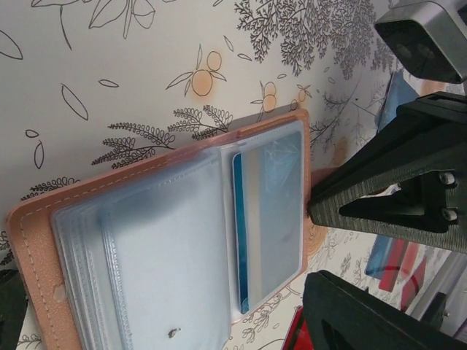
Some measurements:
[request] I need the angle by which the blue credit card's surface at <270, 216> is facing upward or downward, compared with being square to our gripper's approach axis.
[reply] 12° up
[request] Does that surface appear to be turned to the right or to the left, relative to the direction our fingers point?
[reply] right
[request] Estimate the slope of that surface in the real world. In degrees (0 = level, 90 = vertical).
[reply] 1°
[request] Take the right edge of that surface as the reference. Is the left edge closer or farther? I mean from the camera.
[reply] closer
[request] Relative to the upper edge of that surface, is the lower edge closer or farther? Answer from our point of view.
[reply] farther
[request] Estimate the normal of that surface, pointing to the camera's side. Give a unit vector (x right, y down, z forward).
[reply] (0.75, 0.17, -0.63)
